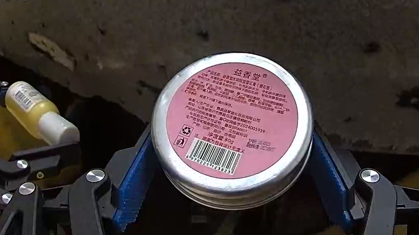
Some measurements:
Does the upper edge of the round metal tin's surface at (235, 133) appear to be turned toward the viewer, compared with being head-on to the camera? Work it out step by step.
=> Normal (right, down, forward): (-0.16, -0.45, -0.88)
Result: no
